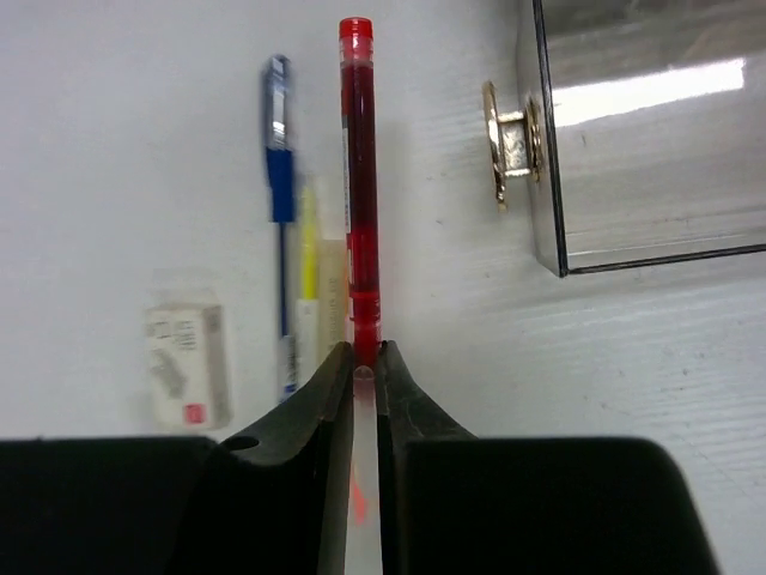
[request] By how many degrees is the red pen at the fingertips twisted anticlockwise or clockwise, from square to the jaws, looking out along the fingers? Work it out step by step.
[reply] Ends: upper <353, 18>; lower <368, 367>
Axis, lower to upper (right, down, forward): [-0.04, -0.99, -0.15]
Fingers: [0.00, -0.76, 0.65]
Result: Anticlockwise by 2°
